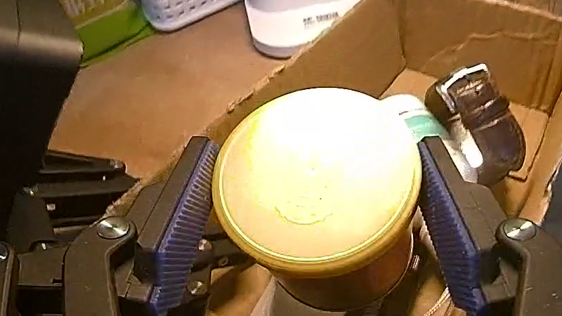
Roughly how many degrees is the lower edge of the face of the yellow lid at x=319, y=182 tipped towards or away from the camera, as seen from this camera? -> 26 degrees towards.
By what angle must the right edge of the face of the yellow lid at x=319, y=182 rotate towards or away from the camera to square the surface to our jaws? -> Turn it 3 degrees away from the camera.
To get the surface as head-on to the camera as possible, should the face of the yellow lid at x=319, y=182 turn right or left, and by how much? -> Turn it 3 degrees right.
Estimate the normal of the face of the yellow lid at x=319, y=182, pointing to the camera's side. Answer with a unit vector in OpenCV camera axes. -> (-0.11, -0.49, -0.86)
